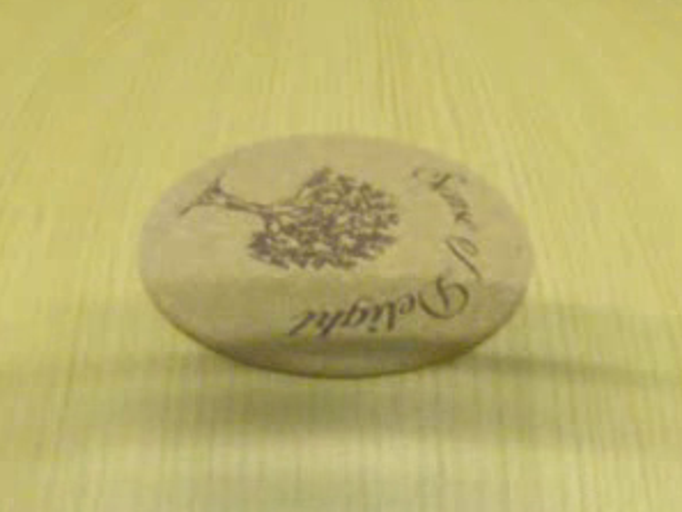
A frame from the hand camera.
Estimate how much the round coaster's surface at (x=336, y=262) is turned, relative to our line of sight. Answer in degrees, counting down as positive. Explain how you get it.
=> Normal (right, down, forward): [0.04, -0.65, -0.76]
Result: -40
